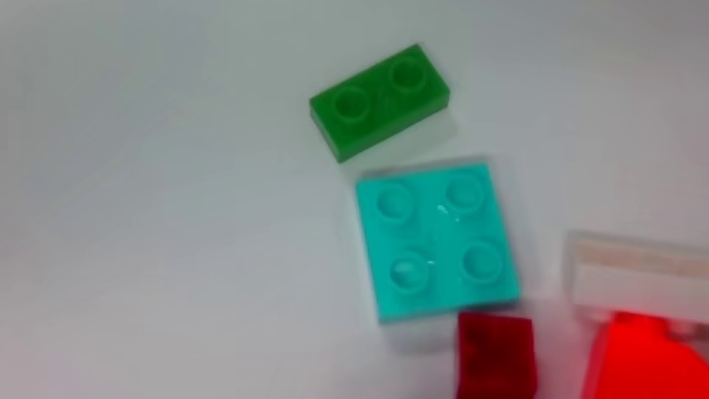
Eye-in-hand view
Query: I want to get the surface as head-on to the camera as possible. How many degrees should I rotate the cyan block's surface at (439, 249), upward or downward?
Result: turn it down by 14°
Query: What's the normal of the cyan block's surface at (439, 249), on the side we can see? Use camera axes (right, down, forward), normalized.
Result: x=0.00, y=-0.29, z=-0.96
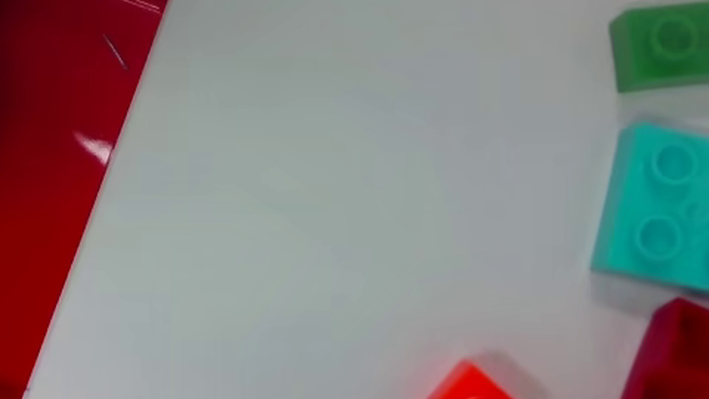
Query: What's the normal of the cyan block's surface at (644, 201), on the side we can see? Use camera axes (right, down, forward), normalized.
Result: x=0.09, y=-0.11, z=-0.99
